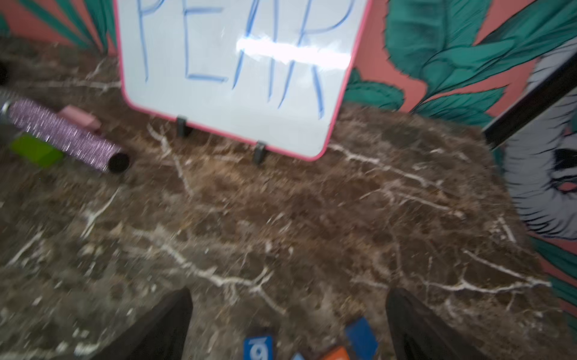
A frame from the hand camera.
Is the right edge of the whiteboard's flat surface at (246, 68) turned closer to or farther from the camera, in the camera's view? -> Closer.
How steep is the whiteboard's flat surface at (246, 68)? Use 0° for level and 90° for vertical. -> 56°.
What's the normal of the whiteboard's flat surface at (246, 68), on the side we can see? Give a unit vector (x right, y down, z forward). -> (-0.13, 0.37, -0.92)
